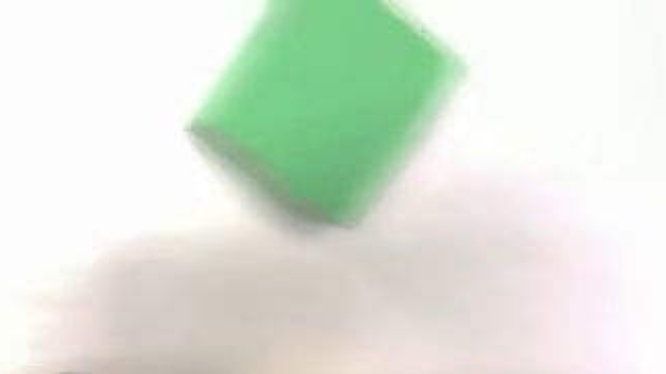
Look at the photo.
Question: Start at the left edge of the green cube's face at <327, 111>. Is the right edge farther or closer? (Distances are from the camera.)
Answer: Farther.

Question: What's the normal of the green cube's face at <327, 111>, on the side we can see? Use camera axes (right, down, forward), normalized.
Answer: [0.28, 0.04, -0.96]

